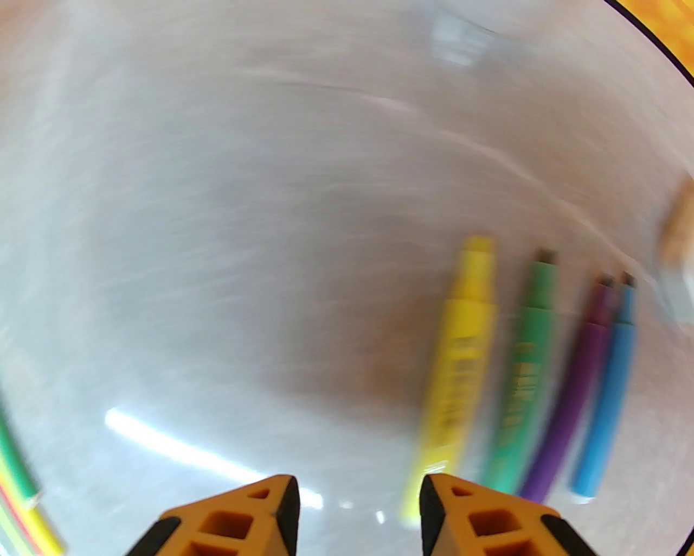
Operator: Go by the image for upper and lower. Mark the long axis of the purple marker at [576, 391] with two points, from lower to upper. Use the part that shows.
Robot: [526, 498] and [609, 276]
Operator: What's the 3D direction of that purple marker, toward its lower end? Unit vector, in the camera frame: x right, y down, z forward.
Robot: (-0.41, 0.90, -0.15)
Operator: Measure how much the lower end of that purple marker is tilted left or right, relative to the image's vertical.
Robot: left by 20°
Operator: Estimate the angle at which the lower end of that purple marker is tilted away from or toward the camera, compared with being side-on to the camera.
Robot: toward by 6°
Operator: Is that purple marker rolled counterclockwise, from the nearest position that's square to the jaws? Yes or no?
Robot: no
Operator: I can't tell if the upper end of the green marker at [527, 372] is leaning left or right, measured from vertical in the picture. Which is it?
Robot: right
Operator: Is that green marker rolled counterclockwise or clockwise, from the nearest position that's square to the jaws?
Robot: clockwise
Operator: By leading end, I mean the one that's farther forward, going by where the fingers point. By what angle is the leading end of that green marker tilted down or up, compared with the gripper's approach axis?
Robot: up by 59°
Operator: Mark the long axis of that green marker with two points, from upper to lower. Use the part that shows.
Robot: [544, 250] and [495, 491]
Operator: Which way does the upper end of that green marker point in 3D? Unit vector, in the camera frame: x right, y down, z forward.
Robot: (0.19, -0.98, 0.12)
